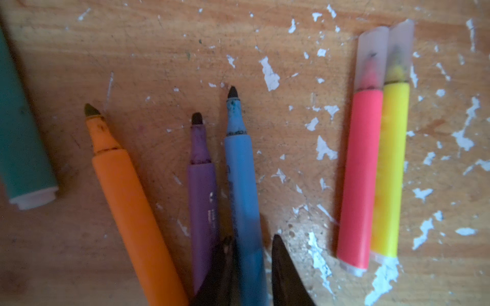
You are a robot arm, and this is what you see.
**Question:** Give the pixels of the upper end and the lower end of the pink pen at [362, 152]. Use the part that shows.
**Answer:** [374, 28] and [351, 273]

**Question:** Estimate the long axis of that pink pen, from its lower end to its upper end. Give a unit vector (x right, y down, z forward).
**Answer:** x=0.14, y=-0.99, z=0.02

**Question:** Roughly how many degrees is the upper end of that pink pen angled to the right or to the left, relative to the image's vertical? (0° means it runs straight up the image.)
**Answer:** 5 degrees right

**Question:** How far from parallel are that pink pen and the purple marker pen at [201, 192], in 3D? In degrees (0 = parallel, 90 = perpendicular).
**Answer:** 13 degrees

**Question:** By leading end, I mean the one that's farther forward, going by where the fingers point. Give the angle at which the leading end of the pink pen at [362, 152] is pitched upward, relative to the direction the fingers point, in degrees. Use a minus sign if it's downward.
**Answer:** 60

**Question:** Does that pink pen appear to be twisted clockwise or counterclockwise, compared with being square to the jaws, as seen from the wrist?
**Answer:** CW

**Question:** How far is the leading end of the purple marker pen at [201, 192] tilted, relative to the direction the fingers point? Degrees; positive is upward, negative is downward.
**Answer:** 56

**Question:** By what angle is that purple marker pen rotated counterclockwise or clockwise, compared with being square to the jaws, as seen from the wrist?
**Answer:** 4 degrees CCW

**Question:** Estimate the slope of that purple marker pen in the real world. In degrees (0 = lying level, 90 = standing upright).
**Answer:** 5 degrees

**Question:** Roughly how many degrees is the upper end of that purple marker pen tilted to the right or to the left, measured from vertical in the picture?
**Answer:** 2 degrees left

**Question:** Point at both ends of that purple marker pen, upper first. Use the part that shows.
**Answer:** [199, 112] and [204, 290]

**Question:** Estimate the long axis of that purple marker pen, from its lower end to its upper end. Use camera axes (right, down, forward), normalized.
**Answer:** x=-0.07, y=-0.99, z=0.10

